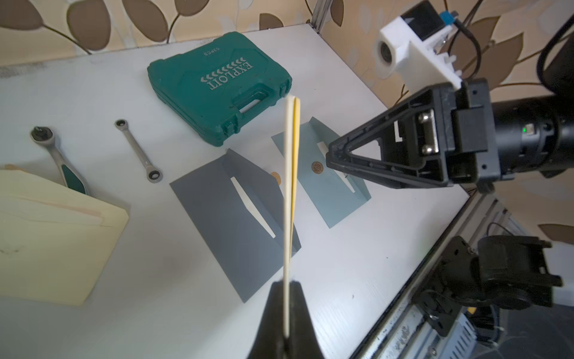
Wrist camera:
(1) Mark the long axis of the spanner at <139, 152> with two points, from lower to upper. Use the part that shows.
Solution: <158, 181> and <118, 120>
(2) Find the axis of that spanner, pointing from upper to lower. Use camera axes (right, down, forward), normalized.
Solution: (0.65, 0.73, -0.21)
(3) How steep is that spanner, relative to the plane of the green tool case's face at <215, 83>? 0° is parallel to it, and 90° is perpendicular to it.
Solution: 1 degree
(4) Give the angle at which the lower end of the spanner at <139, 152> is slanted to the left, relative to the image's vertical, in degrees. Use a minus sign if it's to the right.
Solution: -33
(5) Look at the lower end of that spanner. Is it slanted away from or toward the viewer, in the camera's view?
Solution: toward
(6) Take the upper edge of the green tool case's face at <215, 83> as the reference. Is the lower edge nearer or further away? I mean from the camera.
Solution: nearer
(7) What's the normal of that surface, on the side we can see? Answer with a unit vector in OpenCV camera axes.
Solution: (0.25, -0.44, -0.86)
